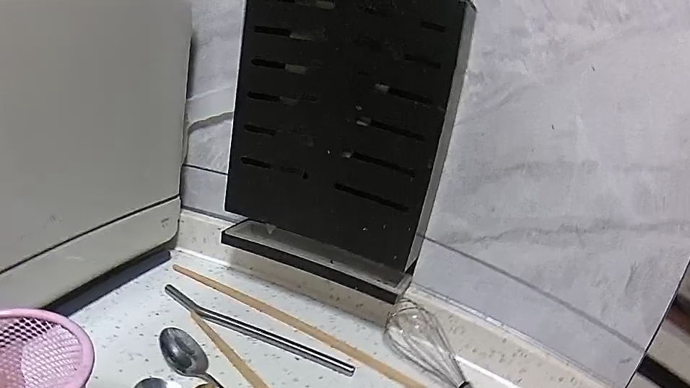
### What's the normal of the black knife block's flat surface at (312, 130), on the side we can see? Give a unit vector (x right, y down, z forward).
[-0.32, 0.18, -0.93]

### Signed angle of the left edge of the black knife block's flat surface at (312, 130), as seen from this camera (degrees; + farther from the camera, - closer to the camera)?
22

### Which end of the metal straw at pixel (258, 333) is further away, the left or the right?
Left

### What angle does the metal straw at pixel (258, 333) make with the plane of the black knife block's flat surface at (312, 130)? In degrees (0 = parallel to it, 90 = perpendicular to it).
1 degree

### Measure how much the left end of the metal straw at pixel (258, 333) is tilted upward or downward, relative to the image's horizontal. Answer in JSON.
{"direction": "up", "degrees": 22}

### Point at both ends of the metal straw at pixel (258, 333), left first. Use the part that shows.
(161, 297) and (354, 373)

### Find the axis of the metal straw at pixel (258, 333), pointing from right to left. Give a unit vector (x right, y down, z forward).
[-0.93, -0.28, 0.25]

